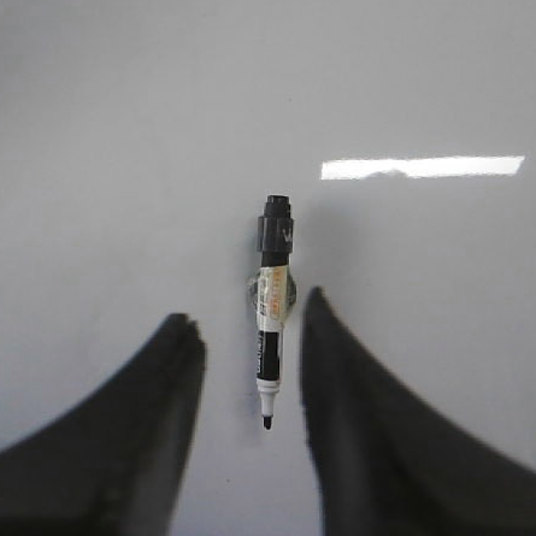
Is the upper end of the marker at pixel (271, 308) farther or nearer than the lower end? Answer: nearer
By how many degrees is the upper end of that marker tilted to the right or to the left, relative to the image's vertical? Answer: 3° to the right
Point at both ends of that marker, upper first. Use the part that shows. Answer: (277, 195) and (265, 428)
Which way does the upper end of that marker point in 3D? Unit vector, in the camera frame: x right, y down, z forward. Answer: (0.05, -0.99, -0.11)
